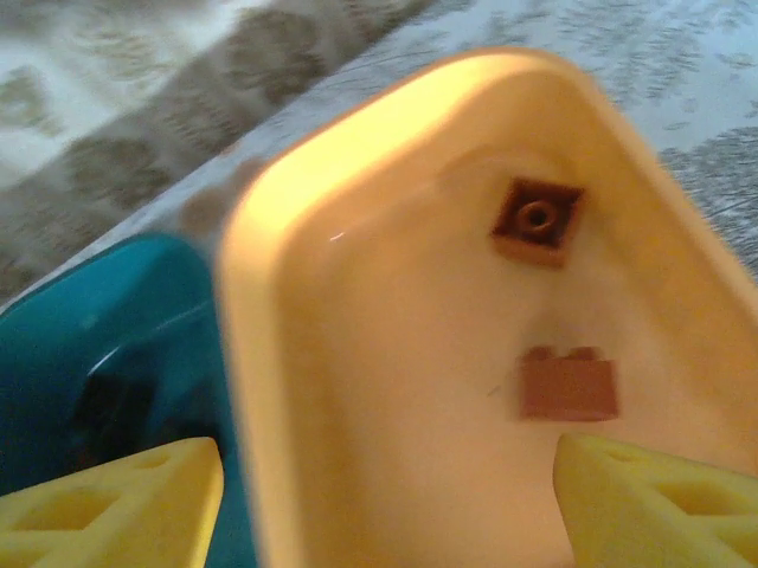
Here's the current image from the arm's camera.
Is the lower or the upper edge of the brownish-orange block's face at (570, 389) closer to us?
the lower edge
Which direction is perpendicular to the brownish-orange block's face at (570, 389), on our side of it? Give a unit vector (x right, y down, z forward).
[-0.38, -0.40, -0.84]
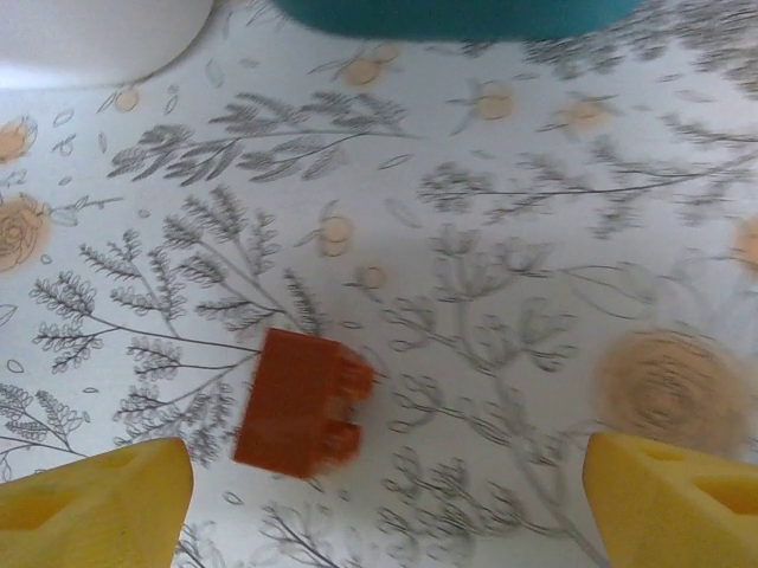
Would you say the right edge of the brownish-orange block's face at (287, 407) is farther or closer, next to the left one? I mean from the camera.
closer
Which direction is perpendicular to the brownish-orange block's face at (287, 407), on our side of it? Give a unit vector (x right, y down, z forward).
[-0.13, -0.25, -0.96]
